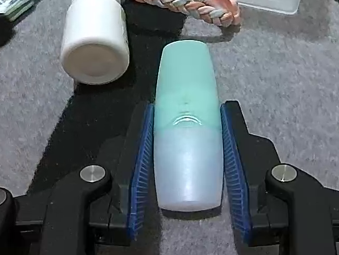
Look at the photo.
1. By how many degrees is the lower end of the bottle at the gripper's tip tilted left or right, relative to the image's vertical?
1 degree right
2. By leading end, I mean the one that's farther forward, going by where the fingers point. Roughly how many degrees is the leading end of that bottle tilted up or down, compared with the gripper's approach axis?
37 degrees up
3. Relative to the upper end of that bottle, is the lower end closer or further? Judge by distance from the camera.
Closer
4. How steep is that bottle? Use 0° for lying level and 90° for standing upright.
6 degrees
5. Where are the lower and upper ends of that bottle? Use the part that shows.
(188, 211) and (186, 40)
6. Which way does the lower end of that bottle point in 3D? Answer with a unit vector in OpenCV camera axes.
(-0.01, 0.93, -0.37)
